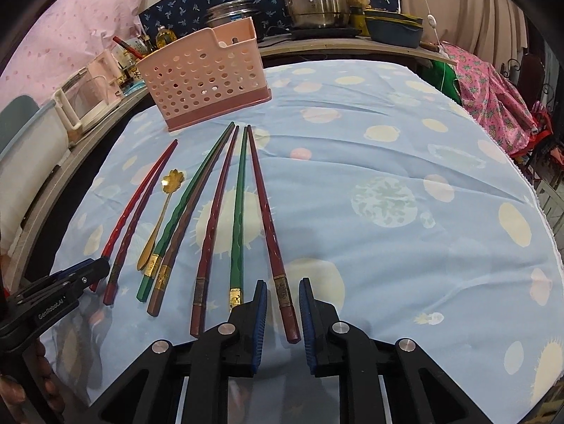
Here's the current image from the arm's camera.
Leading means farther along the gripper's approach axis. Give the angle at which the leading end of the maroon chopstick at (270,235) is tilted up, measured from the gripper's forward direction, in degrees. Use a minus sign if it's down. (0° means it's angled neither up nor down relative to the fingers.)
40

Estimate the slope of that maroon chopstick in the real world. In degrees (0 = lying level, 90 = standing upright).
0 degrees.

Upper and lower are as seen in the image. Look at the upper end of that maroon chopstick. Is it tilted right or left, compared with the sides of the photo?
Left.

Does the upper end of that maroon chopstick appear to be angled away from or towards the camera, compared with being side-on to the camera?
Away.

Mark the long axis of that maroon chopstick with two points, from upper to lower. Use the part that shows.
(249,125) and (294,344)

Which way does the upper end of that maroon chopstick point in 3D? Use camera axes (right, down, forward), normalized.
(-0.20, -0.74, 0.64)

